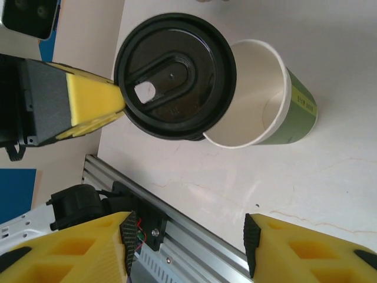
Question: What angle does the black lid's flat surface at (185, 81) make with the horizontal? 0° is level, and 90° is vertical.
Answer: 28 degrees.

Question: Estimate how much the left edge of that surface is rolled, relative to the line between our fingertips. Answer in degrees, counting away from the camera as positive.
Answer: 20

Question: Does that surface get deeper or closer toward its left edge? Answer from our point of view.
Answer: Deeper.

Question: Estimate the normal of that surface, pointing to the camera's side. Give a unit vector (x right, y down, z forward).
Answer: (-0.34, 0.09, -0.93)

